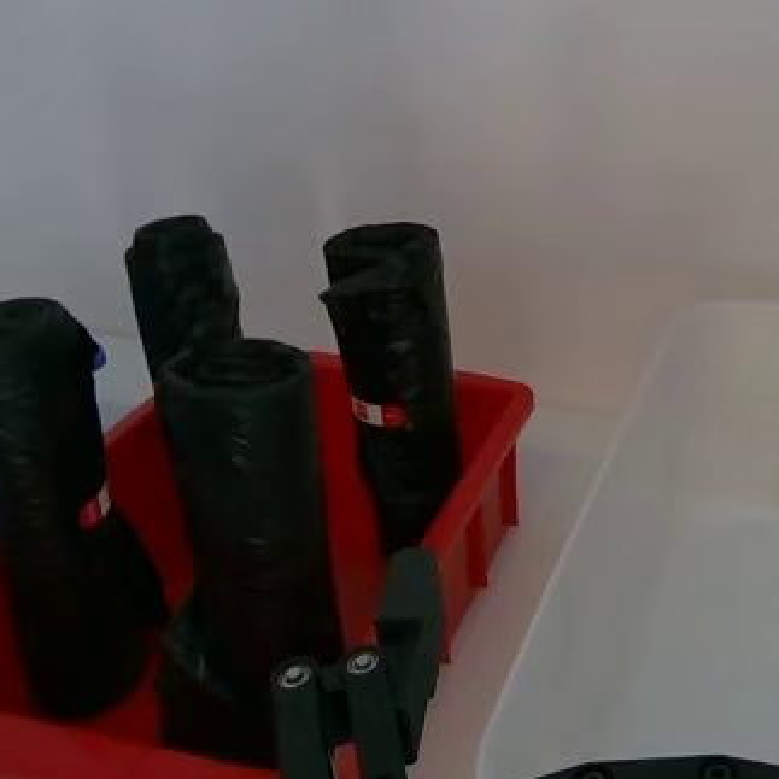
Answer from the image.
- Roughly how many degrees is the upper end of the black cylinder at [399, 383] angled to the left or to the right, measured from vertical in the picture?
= Left by 8°
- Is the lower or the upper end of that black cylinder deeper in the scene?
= Lower
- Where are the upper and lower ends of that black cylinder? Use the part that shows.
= [378, 225] and [422, 544]
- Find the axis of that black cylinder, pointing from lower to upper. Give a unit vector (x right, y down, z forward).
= x=-0.13, y=-0.86, z=-0.50
